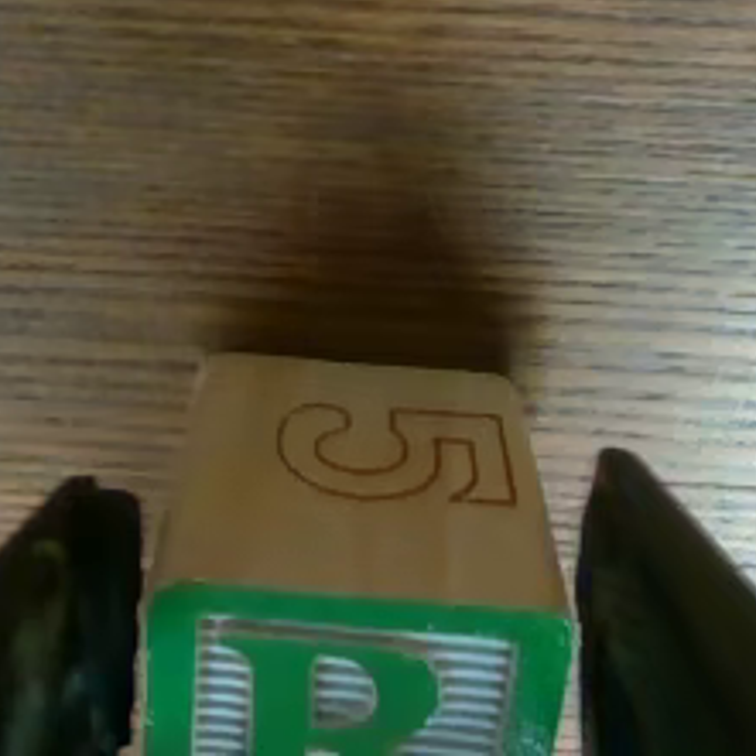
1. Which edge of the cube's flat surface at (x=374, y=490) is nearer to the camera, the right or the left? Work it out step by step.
Normal (right, down, forward): (0.10, -0.81, -0.57)
Result: Left.
